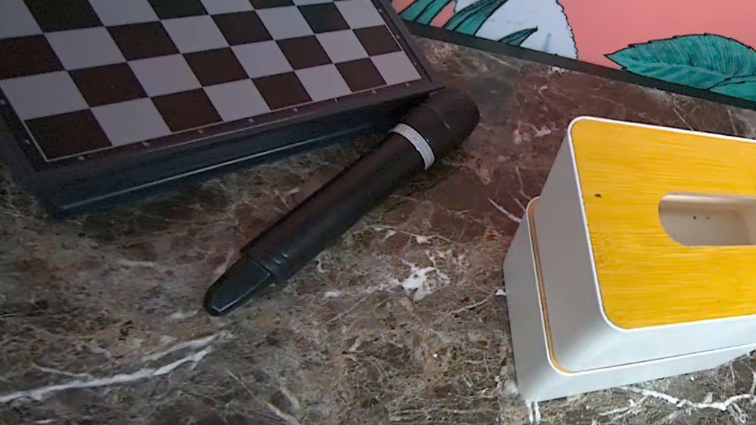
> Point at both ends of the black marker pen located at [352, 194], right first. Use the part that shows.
[473, 101] and [203, 309]
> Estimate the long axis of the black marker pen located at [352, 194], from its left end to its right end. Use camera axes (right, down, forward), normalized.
x=0.70, y=-0.65, z=0.29
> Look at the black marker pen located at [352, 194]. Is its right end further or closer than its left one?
Further.
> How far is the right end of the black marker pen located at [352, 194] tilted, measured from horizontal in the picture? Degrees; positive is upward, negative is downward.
38
